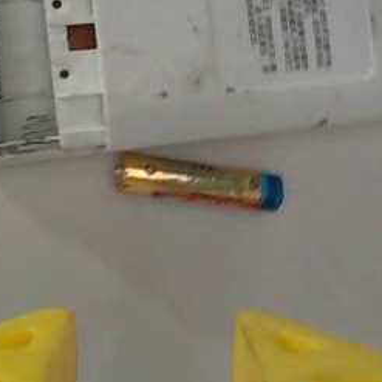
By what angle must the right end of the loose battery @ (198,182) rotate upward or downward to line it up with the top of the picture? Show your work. Ends: right (284,193); left (114,171)
Result: turn it up by 7 deg
